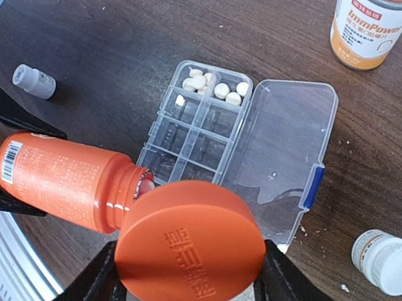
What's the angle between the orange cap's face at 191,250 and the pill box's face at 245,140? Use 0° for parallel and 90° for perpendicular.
35 degrees.
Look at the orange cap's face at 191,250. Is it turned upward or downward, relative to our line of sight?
Downward.
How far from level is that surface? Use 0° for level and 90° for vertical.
36 degrees.
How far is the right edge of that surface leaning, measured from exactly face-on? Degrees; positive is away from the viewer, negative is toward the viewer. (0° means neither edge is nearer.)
6
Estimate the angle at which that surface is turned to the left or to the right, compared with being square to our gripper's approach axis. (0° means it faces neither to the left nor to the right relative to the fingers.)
To the right by 4 degrees.
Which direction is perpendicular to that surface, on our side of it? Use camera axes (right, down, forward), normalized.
[0.11, 0.32, -0.94]
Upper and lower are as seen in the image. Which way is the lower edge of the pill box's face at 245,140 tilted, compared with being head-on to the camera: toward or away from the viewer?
Toward the viewer.
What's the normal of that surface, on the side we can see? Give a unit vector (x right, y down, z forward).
[-0.27, -0.14, -0.95]
